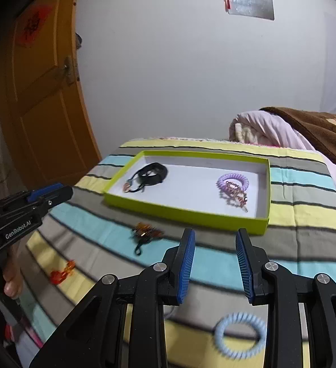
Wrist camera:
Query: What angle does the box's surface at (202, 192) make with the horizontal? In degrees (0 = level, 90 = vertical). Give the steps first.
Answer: Normal (right, down, forward): (-0.21, -0.78, -0.59)
Up: (-0.22, -0.78, -0.59)
Result: 1 degree
